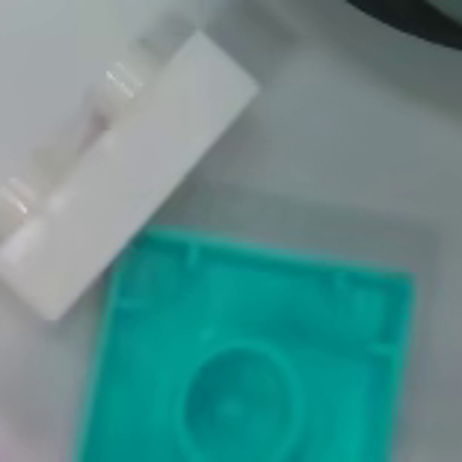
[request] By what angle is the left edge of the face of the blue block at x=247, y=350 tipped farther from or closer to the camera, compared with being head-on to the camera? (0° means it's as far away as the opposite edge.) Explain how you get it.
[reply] Normal (right, down, forward): [0.14, -0.04, -0.99]
Result: closer to the camera by 9 deg
